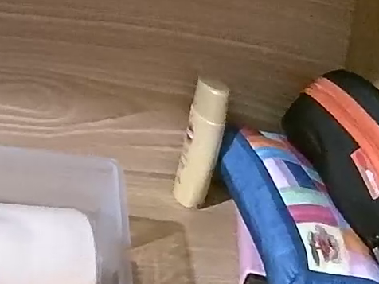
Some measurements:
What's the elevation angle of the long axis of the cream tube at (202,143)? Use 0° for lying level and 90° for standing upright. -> 89°.
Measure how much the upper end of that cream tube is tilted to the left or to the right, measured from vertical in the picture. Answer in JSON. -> {"direction": "right", "degrees": 12}
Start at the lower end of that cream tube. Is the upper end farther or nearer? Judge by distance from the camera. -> Nearer.
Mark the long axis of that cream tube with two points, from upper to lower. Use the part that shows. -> (213,79) and (187,207)
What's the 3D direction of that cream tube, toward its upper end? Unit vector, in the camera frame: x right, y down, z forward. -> x=0.20, y=-0.90, z=-0.39
